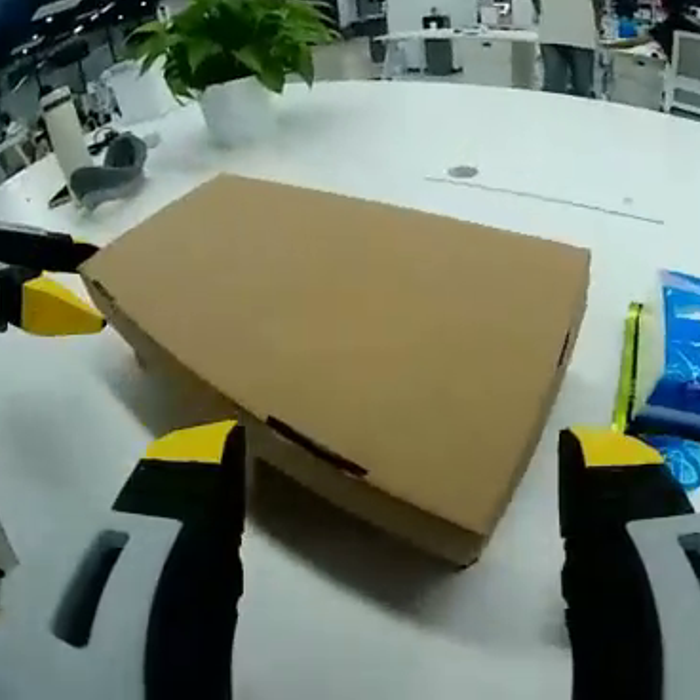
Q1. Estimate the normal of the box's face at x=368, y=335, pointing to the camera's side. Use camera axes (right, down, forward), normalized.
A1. (-0.17, -0.66, -0.74)

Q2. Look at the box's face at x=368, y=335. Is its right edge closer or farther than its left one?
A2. closer

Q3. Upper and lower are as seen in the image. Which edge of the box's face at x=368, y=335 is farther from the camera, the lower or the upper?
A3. the upper edge

